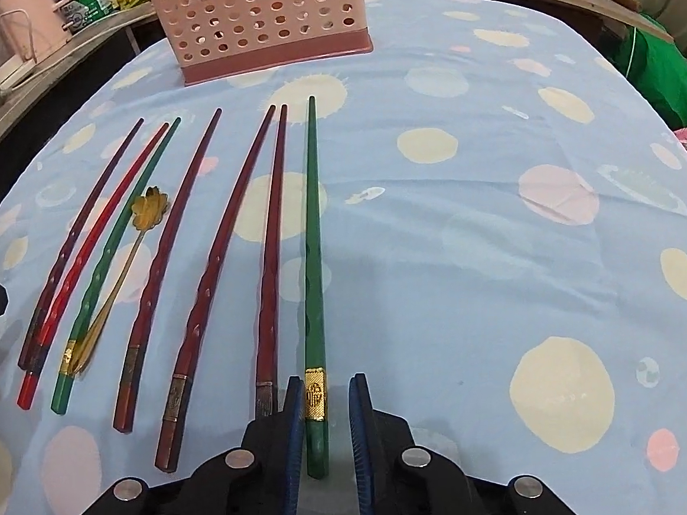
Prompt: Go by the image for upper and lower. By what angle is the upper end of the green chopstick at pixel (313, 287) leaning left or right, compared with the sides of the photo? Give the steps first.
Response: Ends: upper (311, 96); lower (318, 478)
Result: 1 degree left

